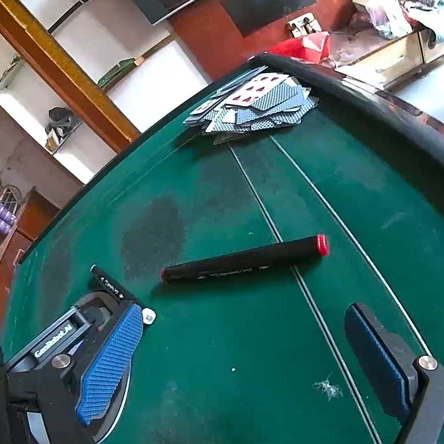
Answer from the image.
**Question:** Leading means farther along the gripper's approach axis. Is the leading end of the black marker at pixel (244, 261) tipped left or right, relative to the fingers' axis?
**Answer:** Left

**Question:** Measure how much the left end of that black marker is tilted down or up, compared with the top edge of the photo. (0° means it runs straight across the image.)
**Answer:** 11° down

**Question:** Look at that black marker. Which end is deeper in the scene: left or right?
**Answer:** The left end

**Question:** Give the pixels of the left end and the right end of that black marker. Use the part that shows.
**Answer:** (160, 276) and (328, 244)

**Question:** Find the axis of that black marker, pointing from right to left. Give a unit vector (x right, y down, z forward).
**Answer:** [-0.84, 0.23, 0.50]

